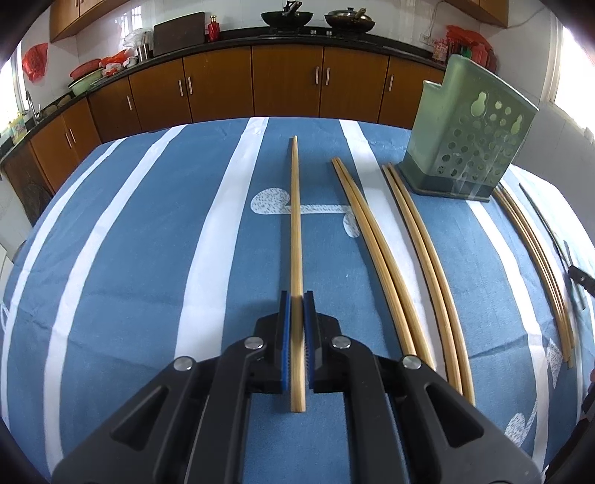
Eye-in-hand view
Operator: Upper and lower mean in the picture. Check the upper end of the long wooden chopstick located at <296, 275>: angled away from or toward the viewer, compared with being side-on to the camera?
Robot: Away.
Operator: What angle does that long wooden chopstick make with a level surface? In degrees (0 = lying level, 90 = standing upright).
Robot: 1 degree.
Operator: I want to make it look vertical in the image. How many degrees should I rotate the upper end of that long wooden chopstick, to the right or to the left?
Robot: Turn it right by 1 degree.
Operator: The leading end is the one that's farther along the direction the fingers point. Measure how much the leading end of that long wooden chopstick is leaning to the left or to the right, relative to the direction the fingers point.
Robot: Left by 1 degree.
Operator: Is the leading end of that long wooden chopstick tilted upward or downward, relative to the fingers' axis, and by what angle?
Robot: Up by 35 degrees.
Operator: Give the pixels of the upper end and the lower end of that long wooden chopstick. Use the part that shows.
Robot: <294, 136> and <299, 412>
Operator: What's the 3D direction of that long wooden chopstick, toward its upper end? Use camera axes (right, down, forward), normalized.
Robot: (-0.02, -0.77, 0.64)
